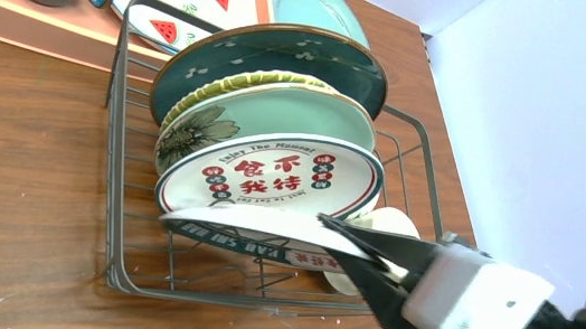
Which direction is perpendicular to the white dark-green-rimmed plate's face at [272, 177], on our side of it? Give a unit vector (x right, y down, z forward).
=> (0.10, 0.88, -0.46)
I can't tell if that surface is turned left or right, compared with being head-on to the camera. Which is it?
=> Right
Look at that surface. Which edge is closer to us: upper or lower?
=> Upper
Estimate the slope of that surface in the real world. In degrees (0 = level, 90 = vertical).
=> 88 degrees
